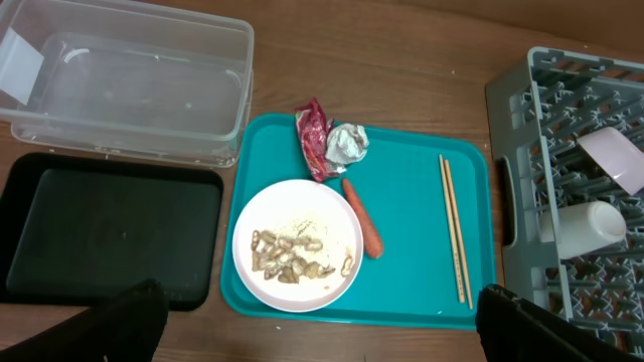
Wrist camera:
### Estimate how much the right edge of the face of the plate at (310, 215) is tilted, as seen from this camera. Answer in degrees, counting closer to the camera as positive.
-6

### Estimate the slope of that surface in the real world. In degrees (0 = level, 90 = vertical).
1°

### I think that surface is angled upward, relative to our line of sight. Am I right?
yes

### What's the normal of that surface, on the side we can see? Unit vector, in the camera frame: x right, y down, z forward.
(0.14, -0.27, -0.95)

